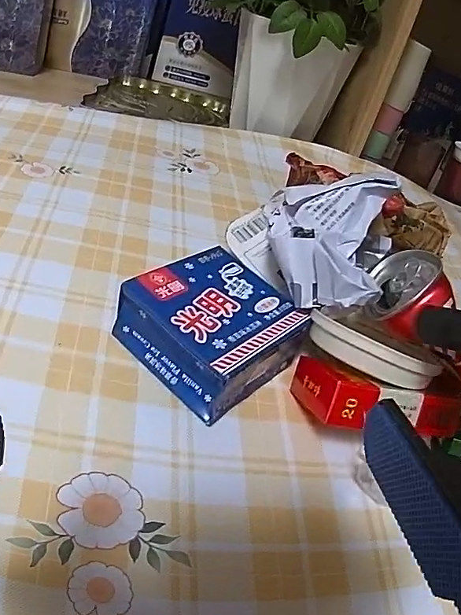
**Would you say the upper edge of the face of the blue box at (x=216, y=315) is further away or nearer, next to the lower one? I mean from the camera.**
further away

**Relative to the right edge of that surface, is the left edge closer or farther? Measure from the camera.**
closer

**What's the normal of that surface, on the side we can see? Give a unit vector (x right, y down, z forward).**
(0.30, -0.73, -0.61)

